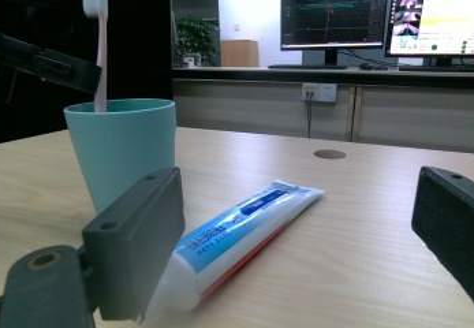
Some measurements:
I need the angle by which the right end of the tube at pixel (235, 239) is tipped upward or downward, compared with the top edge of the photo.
Upward by 39°.

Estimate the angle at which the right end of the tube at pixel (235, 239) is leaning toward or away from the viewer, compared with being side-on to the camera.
Away from the viewer by 51°.

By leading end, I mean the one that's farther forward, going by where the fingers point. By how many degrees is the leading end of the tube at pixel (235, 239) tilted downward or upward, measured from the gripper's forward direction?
Downward by 2°.

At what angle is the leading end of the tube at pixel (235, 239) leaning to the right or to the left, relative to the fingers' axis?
To the right by 28°.

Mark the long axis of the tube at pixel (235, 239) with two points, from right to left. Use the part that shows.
(311, 177) and (145, 311)

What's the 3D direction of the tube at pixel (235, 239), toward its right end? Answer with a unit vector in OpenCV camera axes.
x=0.56, y=-0.24, z=0.79

